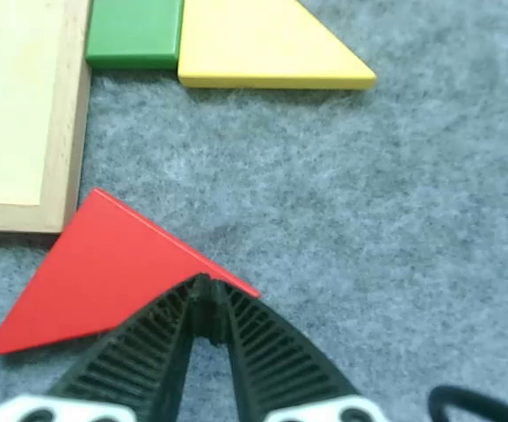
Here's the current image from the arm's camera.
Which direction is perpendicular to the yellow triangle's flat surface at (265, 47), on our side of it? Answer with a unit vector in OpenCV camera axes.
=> (-0.05, -0.16, -0.99)
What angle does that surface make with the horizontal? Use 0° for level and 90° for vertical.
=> 2 deg
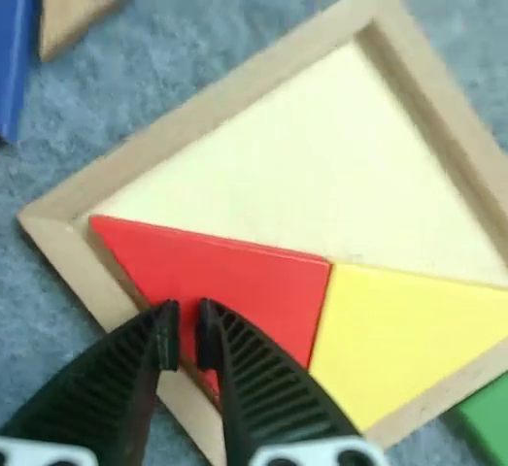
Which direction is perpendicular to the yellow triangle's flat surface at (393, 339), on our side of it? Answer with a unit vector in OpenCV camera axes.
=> (0.17, 0.17, -0.97)
